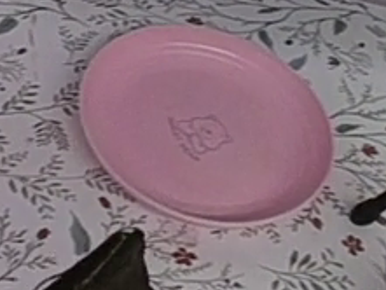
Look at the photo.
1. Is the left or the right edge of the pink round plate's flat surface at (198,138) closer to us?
The left edge.
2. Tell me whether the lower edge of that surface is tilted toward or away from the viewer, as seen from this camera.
Toward the viewer.
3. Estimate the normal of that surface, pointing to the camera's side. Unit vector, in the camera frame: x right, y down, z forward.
(0.23, -0.60, -0.77)
